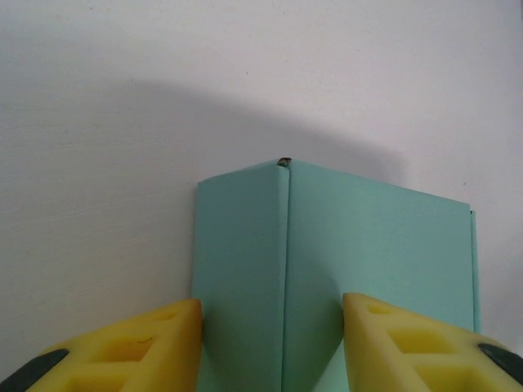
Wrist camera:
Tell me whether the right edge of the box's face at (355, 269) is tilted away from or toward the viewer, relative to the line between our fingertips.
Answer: Away.
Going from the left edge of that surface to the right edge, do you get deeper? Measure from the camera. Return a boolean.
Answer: True
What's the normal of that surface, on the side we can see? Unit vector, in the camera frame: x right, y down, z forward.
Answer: [0.58, -0.11, -0.81]
